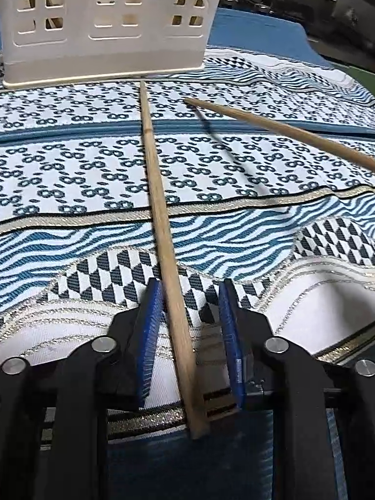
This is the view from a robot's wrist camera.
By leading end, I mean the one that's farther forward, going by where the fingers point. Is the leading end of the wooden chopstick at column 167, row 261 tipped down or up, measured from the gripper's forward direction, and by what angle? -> 40 degrees up
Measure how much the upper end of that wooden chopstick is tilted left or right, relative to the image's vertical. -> 10 degrees left
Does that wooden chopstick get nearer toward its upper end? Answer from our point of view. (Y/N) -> N
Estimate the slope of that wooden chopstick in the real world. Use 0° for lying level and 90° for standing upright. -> 1 degree
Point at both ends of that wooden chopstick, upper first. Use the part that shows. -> column 141, row 81 and column 200, row 437
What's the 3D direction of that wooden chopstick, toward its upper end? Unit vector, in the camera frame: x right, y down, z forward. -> [-0.18, -0.87, 0.46]
